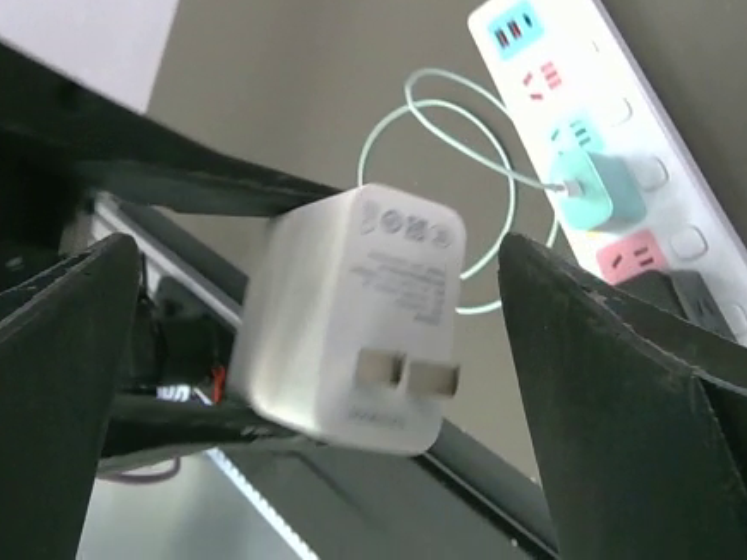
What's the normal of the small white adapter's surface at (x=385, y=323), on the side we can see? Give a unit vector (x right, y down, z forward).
x=0.40, y=-0.03, z=-0.92

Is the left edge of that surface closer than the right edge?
Yes.

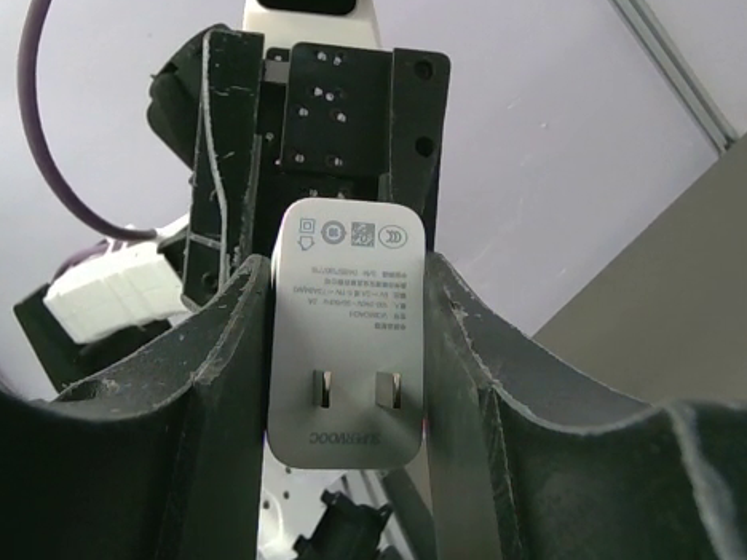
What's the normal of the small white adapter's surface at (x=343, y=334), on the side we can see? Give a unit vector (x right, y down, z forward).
x=0.16, y=-0.16, z=-0.97

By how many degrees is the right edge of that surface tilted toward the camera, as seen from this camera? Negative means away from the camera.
-7

